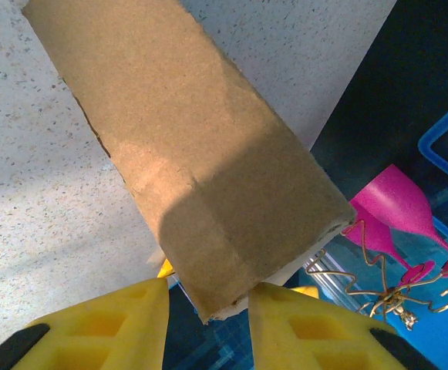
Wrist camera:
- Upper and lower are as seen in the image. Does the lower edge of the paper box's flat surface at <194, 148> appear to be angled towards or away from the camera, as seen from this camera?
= Towards
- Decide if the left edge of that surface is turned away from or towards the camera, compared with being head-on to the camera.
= Away
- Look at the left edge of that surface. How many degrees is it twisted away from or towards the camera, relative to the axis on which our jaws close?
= Away by 17 degrees
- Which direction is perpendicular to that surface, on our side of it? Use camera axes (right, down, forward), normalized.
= (-0.26, -0.08, -0.96)
